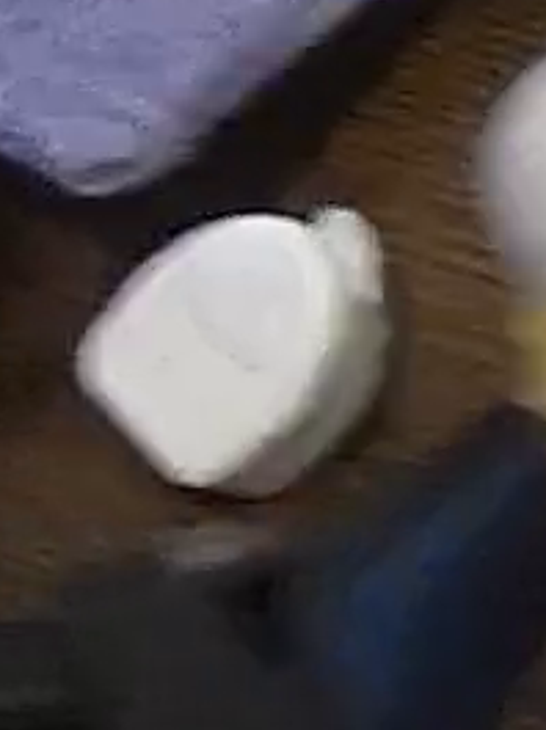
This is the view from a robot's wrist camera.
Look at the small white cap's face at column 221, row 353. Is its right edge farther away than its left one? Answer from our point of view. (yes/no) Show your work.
Normal (right, down, forward): x=-0.42, y=-0.41, z=-0.81
Result: No
